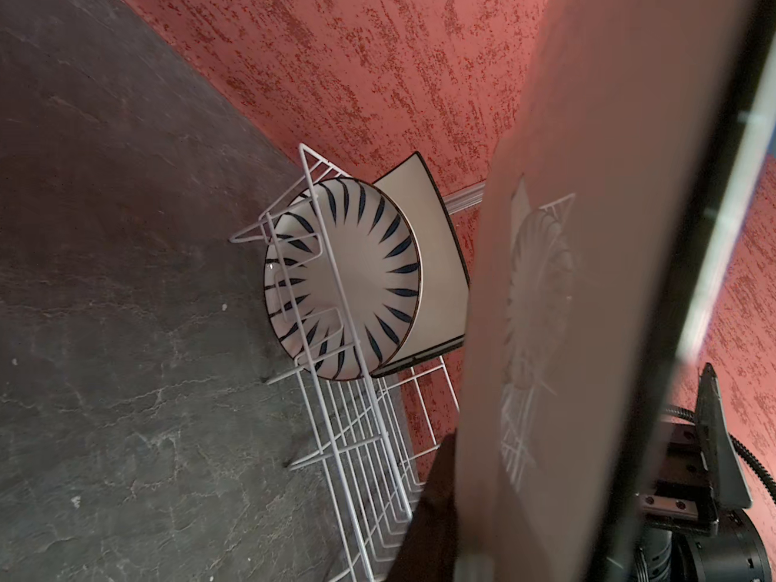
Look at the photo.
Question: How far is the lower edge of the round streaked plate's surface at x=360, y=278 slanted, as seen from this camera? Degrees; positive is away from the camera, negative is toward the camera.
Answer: 3

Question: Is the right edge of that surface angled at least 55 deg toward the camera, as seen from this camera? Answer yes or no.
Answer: no

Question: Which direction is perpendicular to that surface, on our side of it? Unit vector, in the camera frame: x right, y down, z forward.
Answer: x=-0.56, y=0.08, z=-0.82

